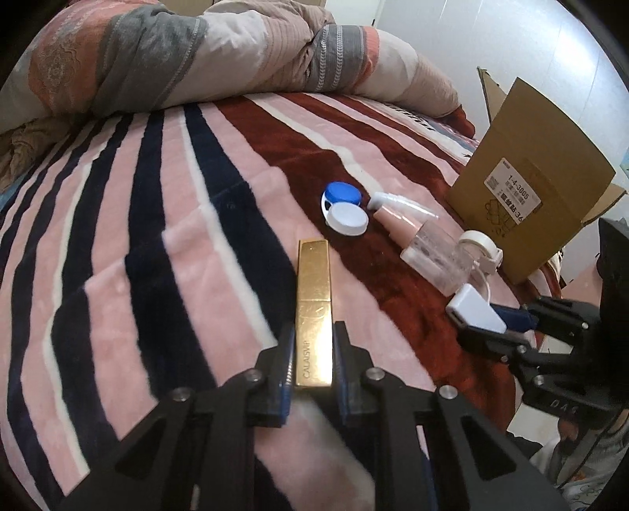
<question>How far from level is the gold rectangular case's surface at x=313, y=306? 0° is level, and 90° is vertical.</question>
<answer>14 degrees</answer>
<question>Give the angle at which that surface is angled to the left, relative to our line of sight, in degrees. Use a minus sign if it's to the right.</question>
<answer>4</answer>
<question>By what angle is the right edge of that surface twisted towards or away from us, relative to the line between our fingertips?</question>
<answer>4 degrees towards us</answer>
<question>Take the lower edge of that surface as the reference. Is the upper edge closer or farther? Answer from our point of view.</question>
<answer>Farther</answer>
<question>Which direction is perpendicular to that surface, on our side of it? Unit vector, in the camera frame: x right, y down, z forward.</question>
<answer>x=-0.05, y=-0.66, z=-0.75</answer>
